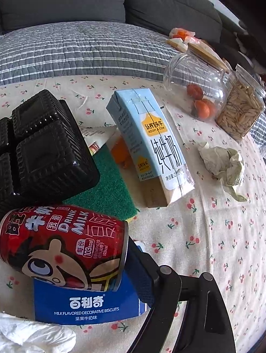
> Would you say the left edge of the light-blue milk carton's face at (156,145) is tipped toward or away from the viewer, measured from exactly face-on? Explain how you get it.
Normal (right, down, forward): x=0.43, y=-0.17, z=-0.89
Result: Toward
